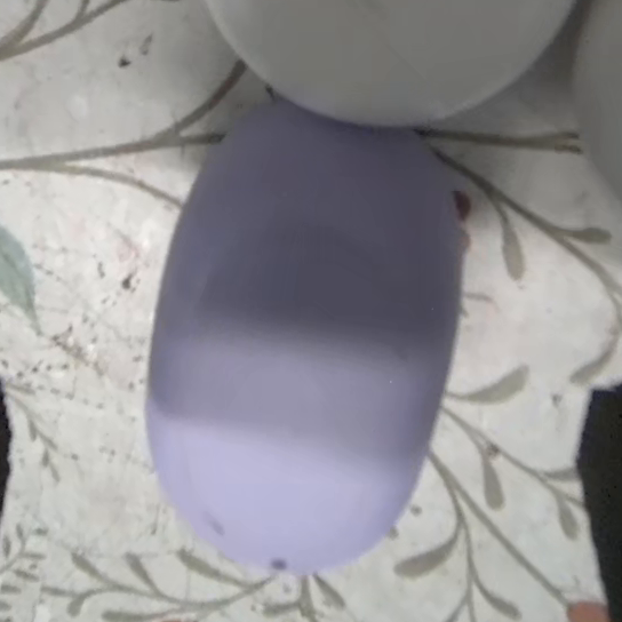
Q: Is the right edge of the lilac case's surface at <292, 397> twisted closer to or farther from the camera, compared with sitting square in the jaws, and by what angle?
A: 8 degrees closer to the camera
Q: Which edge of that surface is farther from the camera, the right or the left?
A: the left edge
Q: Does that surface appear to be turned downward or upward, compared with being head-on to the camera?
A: downward
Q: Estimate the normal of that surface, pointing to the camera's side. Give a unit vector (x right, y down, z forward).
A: x=-0.14, y=0.53, z=-0.84
